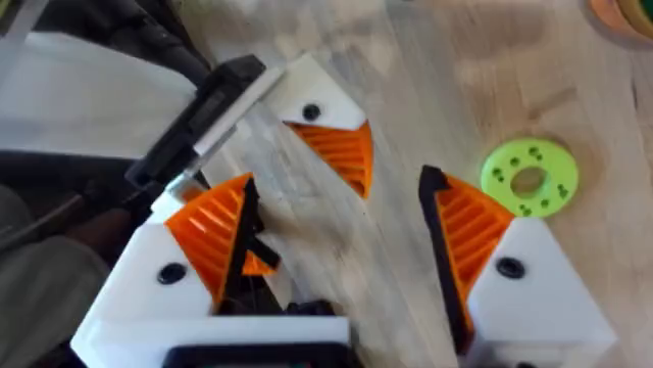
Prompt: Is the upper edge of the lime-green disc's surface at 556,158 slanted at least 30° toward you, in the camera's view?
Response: Nope

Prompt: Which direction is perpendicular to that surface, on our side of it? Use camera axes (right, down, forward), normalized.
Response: x=-0.16, y=0.31, z=-0.94

